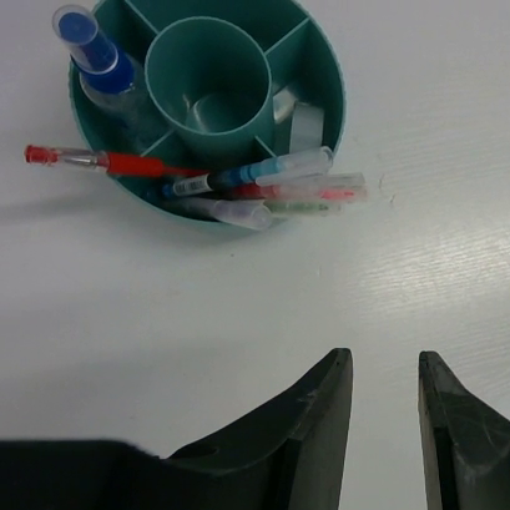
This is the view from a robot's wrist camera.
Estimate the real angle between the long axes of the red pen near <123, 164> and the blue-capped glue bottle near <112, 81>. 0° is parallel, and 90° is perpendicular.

42°.

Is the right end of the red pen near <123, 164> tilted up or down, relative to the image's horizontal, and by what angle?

8° down.

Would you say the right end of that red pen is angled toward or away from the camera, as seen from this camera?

Away.

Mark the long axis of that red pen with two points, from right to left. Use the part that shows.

<207, 176> and <25, 151>

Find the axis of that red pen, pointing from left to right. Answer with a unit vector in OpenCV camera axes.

[0.73, -0.03, 0.68]

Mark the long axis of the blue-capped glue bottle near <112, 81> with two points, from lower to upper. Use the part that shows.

<155, 143> and <61, 7>

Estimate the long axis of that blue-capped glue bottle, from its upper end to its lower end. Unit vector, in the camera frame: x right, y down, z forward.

[0.14, 0.29, 0.95]

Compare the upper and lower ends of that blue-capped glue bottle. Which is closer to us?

Upper.

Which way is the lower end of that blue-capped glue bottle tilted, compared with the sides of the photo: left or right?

Right.

